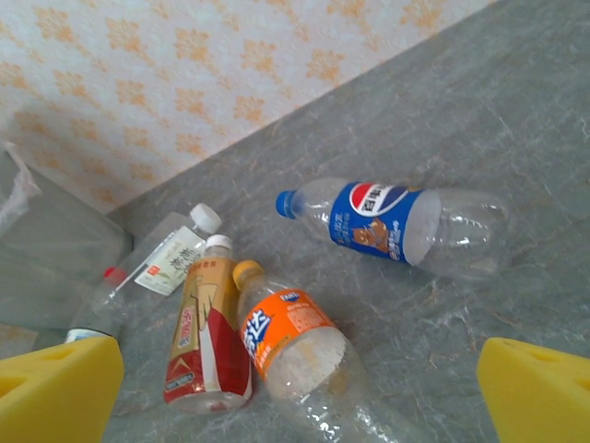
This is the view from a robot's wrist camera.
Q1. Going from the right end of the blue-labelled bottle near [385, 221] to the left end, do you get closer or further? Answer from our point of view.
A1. Further.

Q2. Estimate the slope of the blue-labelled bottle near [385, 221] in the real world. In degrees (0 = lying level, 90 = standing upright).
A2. 1°.

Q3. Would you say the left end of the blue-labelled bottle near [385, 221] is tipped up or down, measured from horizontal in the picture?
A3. Up.

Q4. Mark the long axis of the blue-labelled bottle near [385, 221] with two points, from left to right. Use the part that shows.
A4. [277, 198] and [509, 249]

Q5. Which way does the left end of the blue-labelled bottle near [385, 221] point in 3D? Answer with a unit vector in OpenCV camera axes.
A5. [-0.68, -0.19, 0.71]

